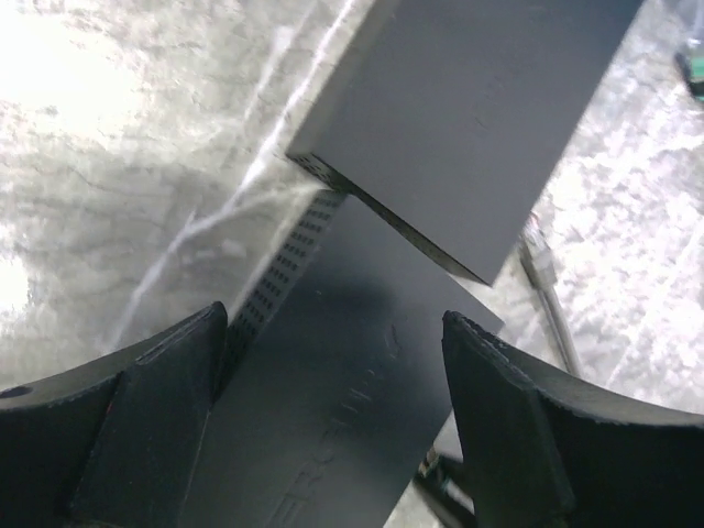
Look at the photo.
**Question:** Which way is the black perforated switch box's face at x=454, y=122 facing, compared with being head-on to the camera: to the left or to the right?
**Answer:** to the right

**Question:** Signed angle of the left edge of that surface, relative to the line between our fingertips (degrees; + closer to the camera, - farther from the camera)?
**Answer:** 29

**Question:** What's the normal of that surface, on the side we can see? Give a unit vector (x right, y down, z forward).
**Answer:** [0.48, 0.20, -0.86]

